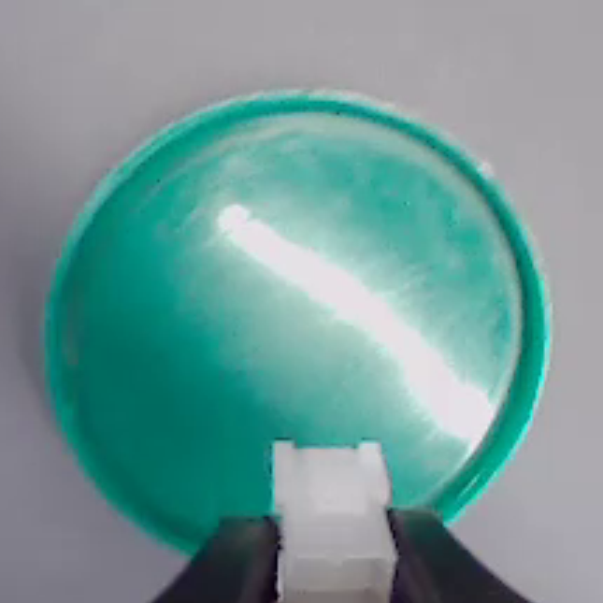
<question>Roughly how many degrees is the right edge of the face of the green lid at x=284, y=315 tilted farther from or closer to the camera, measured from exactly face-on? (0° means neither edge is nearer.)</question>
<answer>farther from the camera by 3 deg</answer>
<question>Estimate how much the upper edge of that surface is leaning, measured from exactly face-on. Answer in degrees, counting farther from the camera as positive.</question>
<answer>-7</answer>
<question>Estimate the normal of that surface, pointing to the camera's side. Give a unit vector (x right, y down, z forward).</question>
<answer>[0.07, 0.10, -0.99]</answer>
